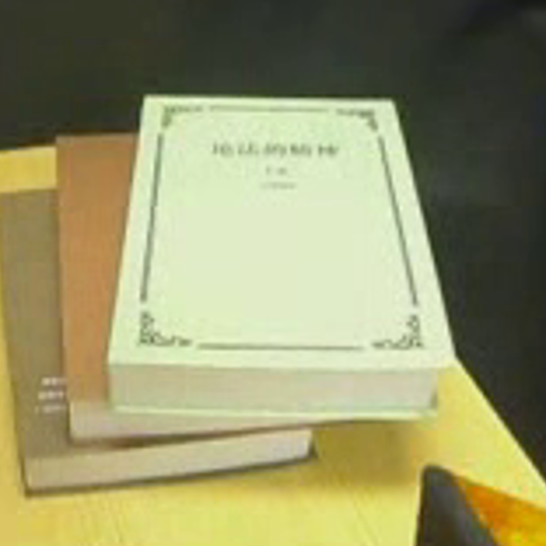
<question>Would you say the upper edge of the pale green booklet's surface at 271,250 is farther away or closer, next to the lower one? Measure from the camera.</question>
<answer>Farther away.</answer>
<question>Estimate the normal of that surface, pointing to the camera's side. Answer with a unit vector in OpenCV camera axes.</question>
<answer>[-0.01, -0.71, -0.70]</answer>
